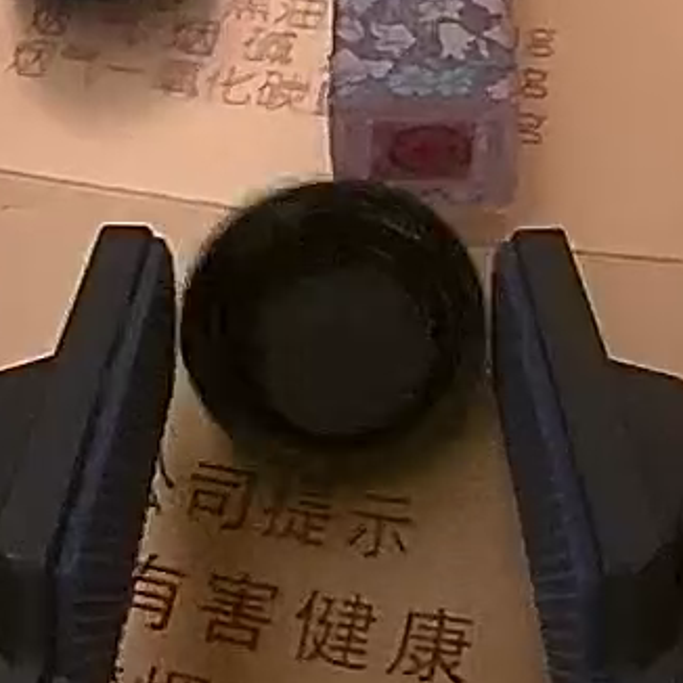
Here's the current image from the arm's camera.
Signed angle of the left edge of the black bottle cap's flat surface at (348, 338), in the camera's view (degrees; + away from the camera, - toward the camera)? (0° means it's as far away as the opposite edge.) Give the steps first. Normal (right, down, forward): (-0.13, 0.13, -0.98)
Result: 7
